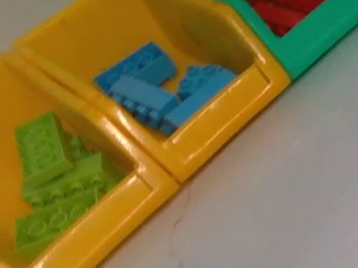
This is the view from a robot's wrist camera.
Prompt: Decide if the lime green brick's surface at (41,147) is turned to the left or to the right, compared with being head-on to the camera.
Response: left

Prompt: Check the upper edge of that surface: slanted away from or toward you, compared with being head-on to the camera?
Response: away

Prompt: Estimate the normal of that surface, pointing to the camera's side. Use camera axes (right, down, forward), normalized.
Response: (-0.57, -0.54, -0.62)

